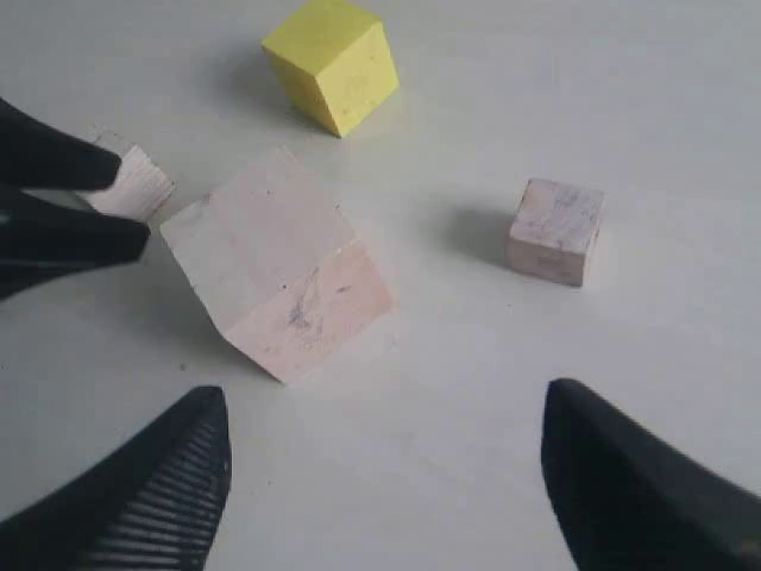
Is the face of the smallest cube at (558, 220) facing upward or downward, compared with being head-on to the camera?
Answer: Up.
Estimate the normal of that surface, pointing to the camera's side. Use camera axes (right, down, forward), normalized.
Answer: x=-0.26, y=-0.44, z=-0.86
